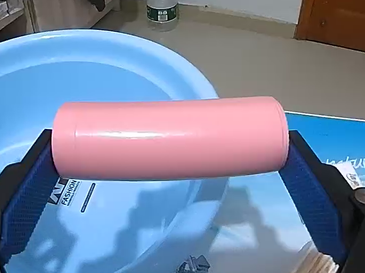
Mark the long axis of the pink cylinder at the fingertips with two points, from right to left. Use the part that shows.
(288, 134) and (51, 141)
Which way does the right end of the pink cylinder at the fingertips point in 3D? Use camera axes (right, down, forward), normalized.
[1.00, -0.04, 0.04]
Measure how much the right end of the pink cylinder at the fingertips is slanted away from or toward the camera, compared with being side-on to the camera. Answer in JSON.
{"direction": "none", "degrees": 0}
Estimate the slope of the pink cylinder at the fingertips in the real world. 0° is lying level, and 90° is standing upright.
3 deg
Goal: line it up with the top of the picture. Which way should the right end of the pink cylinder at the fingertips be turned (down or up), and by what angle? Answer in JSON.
{"turn": "down", "degrees": 2}
